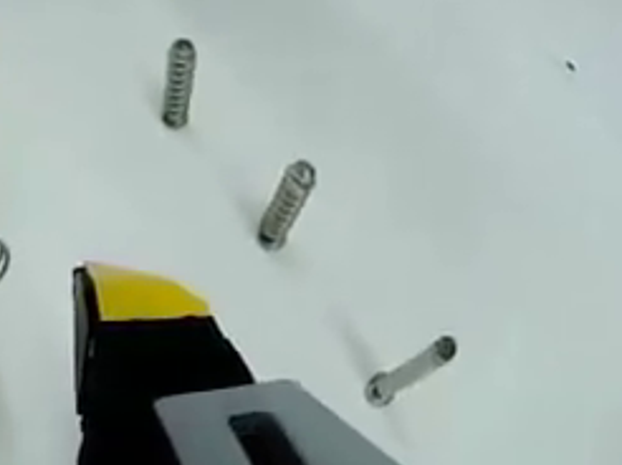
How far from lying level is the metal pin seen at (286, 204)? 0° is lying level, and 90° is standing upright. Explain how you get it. Ends: lower (264, 246); upper (307, 162)
Axis, upper to lower (right, down, forward): x=-0.32, y=0.50, z=0.80
Up: x=0.32, y=-0.50, z=-0.81
Result: 90°
